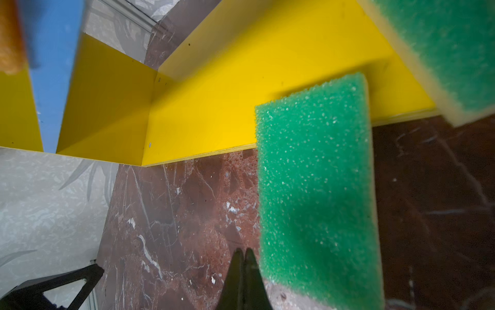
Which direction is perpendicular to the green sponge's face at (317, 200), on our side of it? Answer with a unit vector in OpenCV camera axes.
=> x=-0.65, y=-0.05, z=-0.76
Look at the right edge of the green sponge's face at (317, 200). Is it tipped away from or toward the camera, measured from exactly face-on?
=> toward the camera
